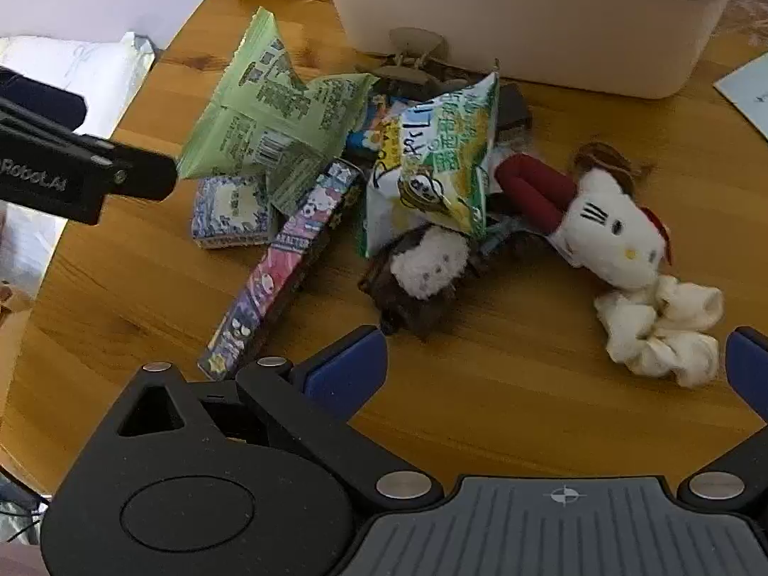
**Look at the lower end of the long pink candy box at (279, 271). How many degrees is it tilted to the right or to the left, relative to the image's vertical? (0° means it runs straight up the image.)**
Left by 33 degrees.

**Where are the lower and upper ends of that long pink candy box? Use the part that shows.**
(213, 382) and (353, 165)

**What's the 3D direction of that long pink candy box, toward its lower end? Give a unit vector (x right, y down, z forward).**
[-0.53, 0.83, -0.15]

